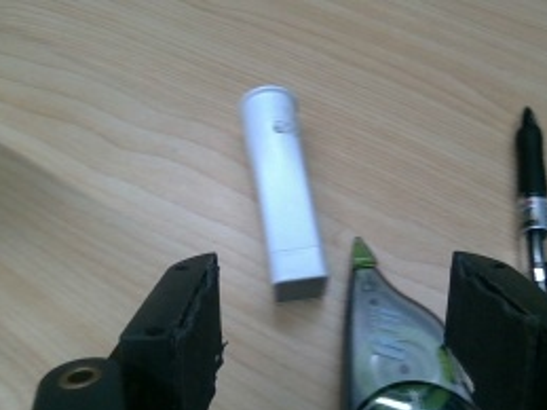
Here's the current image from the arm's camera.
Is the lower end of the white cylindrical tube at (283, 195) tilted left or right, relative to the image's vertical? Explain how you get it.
Ends: lower (303, 299); upper (261, 87)
Result: right
